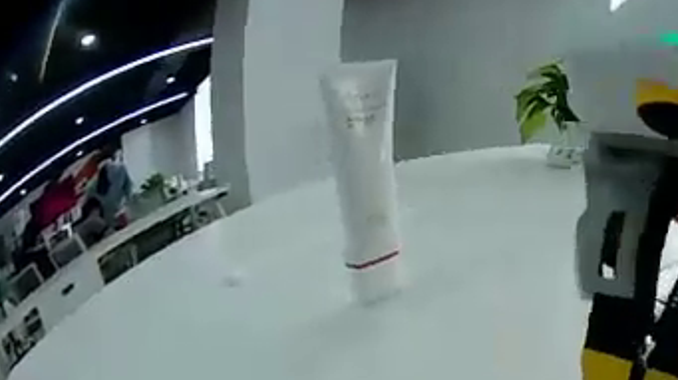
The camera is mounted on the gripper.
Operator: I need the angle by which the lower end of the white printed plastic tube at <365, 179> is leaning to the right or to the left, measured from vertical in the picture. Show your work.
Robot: Ends: lower <380, 299>; upper <360, 61>
Result: Right by 5 degrees.
